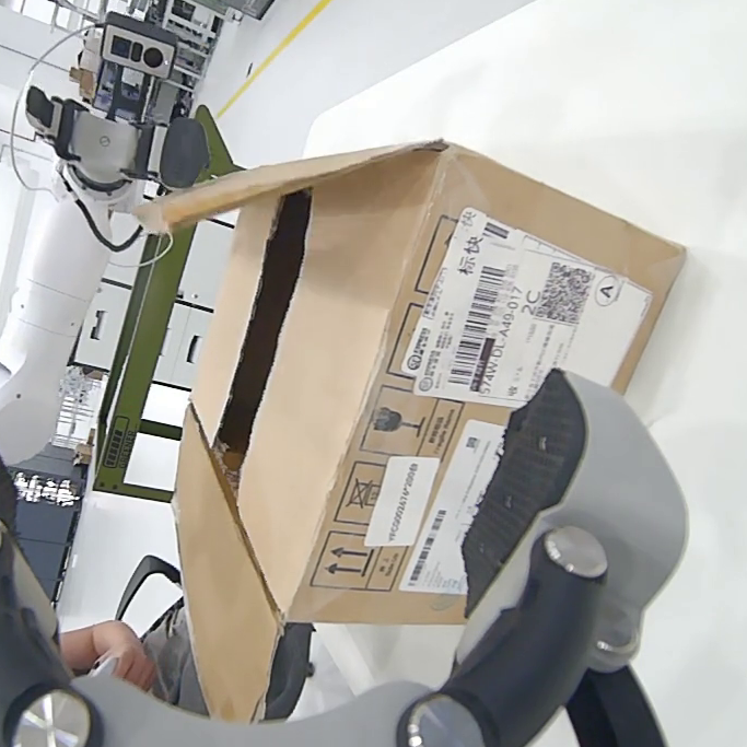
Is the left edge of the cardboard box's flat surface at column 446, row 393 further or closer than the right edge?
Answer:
closer
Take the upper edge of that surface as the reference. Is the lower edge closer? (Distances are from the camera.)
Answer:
no
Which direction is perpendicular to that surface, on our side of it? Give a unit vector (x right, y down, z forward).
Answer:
x=0.44, y=0.32, z=-0.84
